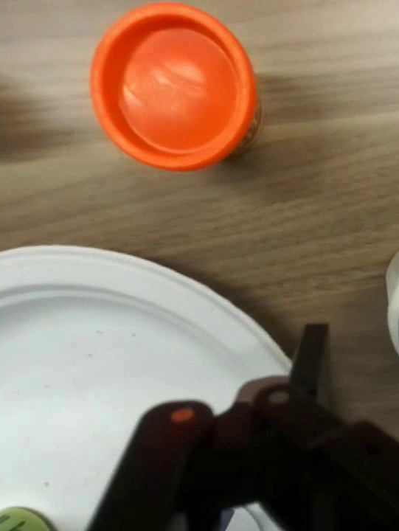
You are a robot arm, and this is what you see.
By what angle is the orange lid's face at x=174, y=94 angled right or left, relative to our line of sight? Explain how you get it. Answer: Normal (right, down, forward): (-0.33, 0.11, -0.94)
Result: 22° left
